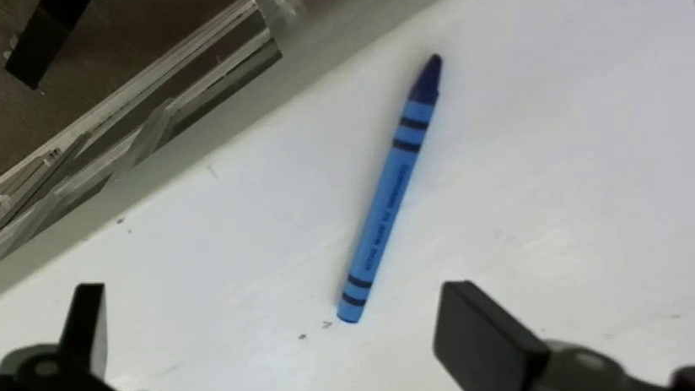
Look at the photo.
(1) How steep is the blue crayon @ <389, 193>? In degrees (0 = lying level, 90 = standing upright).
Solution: 2 degrees
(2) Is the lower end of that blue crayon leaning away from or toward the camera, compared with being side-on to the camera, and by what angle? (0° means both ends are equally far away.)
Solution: 14 degrees away
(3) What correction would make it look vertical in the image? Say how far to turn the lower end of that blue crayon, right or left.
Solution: turn it 19 degrees right
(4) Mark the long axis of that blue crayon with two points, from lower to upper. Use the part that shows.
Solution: <346, 321> and <436, 55>
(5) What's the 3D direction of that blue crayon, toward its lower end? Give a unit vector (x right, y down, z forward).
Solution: (-0.28, 0.93, 0.24)
